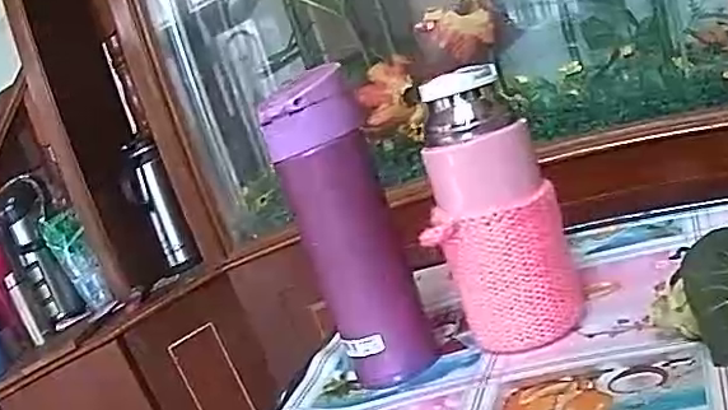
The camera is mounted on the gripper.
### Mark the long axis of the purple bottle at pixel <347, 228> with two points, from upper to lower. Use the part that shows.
<296, 74> and <404, 382>

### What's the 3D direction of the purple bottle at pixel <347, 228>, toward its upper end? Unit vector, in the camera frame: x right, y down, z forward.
(-0.34, -0.93, -0.13)

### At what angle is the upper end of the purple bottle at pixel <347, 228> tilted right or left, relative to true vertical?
0 degrees

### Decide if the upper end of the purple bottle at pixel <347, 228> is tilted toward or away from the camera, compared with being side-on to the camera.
toward

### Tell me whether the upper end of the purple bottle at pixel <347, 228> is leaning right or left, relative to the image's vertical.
left

